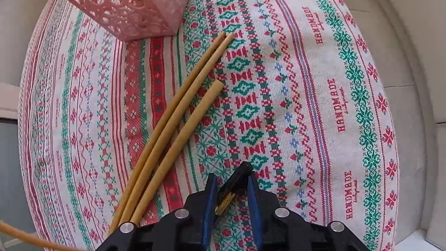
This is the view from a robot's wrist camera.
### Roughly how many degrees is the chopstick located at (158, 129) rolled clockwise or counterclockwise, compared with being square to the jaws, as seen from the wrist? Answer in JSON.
{"direction": "CW", "degrees": 33}

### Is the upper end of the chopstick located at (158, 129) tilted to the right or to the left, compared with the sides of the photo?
Right.

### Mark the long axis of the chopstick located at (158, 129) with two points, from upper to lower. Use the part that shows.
(225, 32) and (110, 235)

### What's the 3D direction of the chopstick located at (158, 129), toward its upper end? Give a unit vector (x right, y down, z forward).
[0.54, -0.84, 0.02]

